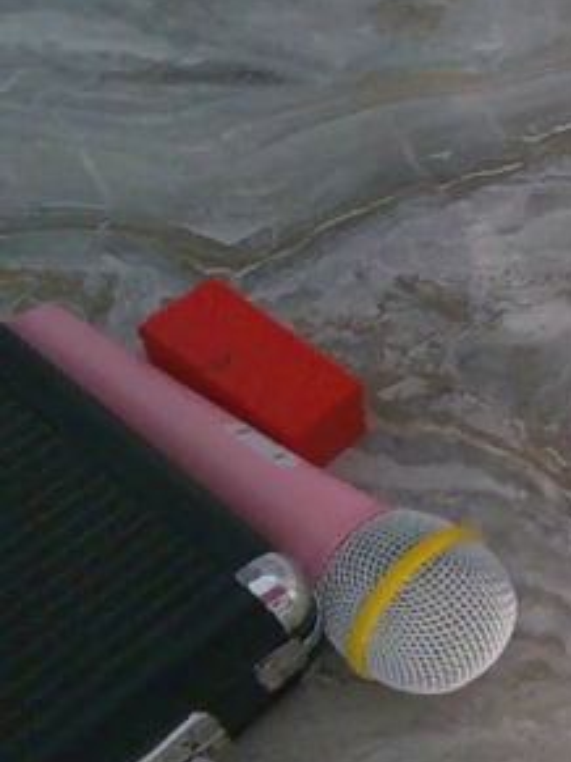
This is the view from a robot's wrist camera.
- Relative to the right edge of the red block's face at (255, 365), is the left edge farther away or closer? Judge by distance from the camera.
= Farther away.
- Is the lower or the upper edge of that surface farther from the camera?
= Upper.
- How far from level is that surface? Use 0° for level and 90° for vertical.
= 1°.
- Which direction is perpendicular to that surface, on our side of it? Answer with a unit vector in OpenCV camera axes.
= x=-0.11, y=-0.54, z=-0.84
